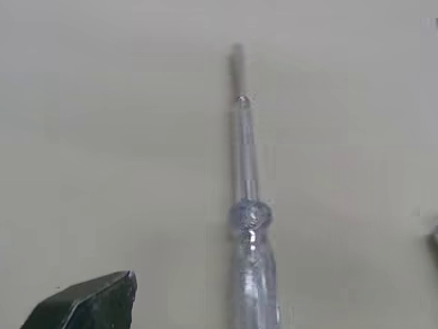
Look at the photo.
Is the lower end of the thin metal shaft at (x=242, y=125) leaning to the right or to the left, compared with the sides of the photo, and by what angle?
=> 4° right
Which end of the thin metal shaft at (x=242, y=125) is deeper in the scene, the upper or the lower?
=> Upper
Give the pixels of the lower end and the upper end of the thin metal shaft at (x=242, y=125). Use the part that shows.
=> (x=248, y=199) and (x=236, y=44)
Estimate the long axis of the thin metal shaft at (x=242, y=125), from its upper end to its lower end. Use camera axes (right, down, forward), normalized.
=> [0.03, 0.83, -0.55]
